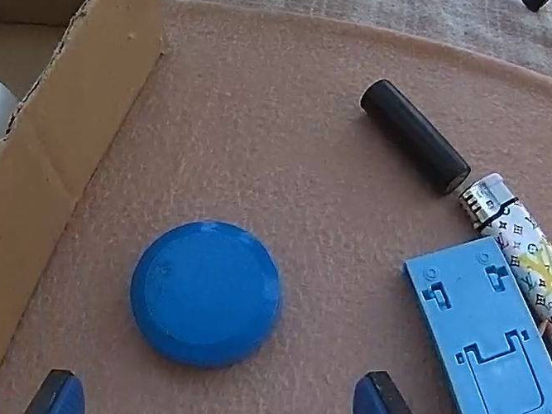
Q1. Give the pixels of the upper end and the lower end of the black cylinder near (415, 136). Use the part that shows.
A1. (369, 87) and (459, 186)

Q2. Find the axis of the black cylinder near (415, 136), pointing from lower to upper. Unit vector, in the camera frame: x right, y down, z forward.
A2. [-0.54, -0.74, 0.40]

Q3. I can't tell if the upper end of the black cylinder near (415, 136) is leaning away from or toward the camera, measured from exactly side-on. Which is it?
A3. away

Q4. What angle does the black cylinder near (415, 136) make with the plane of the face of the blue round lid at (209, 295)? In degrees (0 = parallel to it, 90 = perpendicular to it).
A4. 0 deg

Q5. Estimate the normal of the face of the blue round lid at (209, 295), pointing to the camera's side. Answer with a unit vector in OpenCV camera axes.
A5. [0.02, -0.48, -0.88]

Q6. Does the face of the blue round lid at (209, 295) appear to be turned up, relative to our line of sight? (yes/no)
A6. yes

